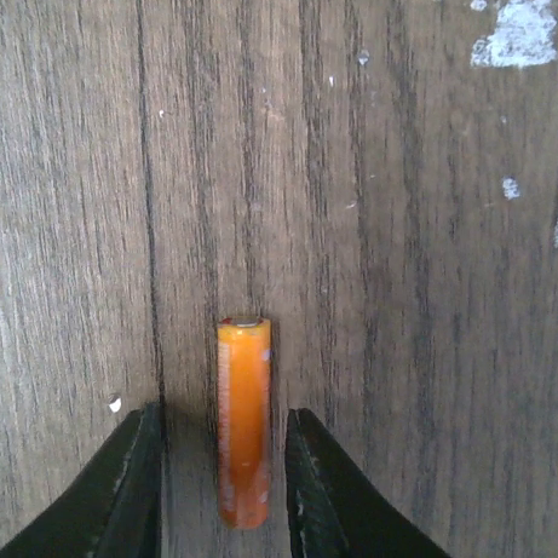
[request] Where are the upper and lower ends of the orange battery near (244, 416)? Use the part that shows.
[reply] (244, 317) and (244, 528)
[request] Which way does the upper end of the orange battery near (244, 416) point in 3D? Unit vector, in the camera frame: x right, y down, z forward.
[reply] (0.02, -0.99, -0.17)
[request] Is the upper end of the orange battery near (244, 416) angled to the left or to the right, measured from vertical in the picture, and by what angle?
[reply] 0°
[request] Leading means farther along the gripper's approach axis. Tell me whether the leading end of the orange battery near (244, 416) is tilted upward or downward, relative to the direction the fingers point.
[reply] Upward
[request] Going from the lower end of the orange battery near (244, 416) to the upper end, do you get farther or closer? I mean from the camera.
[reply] Closer
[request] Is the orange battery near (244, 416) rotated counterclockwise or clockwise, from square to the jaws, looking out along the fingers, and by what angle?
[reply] 0°
